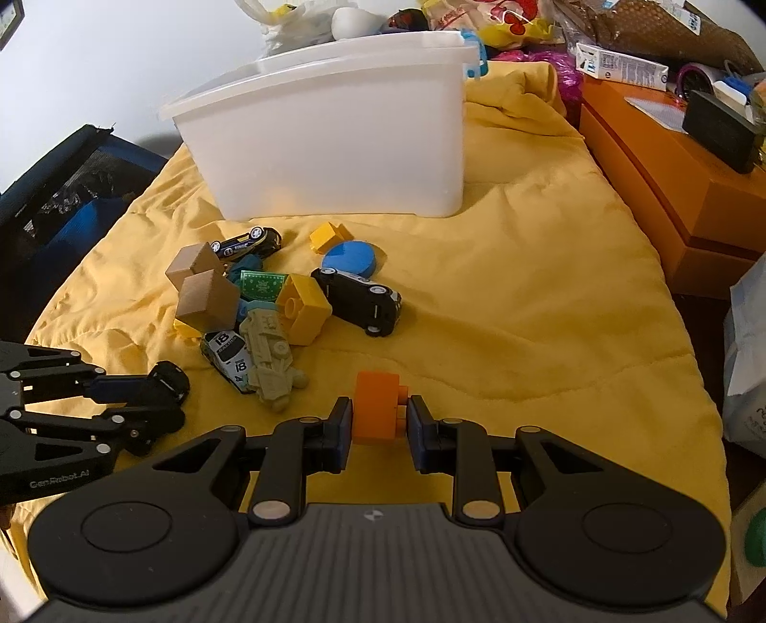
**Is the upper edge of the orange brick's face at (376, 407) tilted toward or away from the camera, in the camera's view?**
away from the camera

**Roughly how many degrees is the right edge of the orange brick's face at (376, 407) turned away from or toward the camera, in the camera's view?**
toward the camera by 1 degree

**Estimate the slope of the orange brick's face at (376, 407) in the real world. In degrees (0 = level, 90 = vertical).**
14 degrees

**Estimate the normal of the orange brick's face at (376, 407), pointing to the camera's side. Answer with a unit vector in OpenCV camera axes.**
[0.00, -0.52, -0.85]

